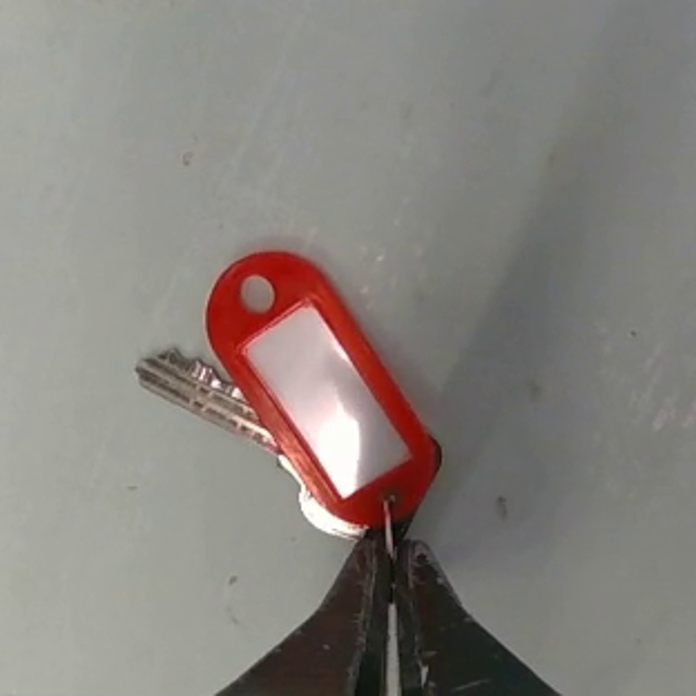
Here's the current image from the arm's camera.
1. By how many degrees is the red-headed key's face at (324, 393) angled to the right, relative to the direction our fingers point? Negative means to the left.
-7
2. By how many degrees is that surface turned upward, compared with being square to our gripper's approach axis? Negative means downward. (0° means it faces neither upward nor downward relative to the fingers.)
35
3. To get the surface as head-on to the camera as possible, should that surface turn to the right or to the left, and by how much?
turn it 11° right
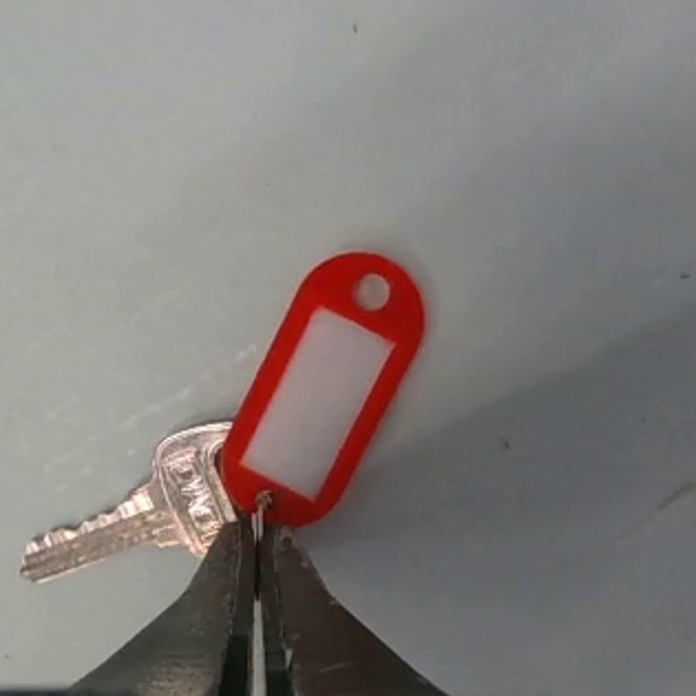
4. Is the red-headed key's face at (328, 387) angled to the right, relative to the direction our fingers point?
nope
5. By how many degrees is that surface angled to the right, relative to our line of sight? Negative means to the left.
-7
